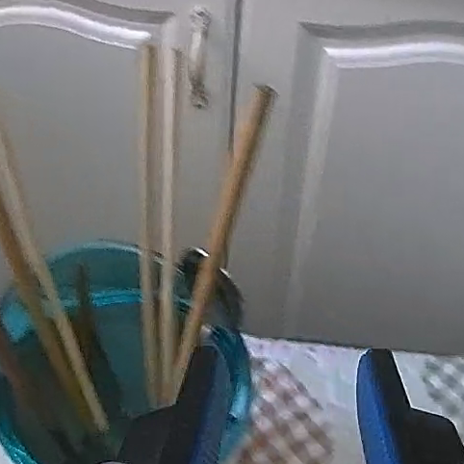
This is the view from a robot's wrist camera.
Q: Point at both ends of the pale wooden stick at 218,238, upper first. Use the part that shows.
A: 266,85 and 174,391
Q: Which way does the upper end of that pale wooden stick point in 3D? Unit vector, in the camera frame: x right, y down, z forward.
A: x=0.26, y=-0.83, z=-0.49
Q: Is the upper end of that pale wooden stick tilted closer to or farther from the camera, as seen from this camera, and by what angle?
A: 33° closer.
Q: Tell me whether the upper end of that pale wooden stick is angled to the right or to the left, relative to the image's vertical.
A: Right.
